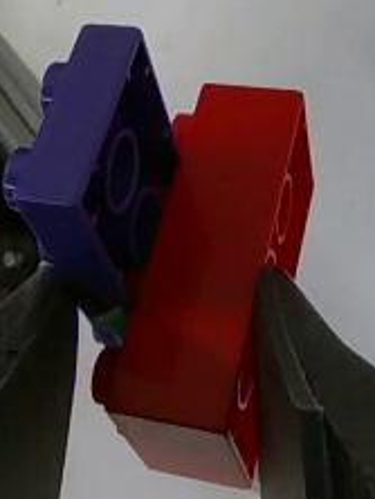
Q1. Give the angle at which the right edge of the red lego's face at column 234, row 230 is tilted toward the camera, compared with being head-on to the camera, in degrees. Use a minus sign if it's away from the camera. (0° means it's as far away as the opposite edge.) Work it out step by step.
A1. Normal (right, down, forward): (-0.13, -0.47, -0.87)
Result: 5

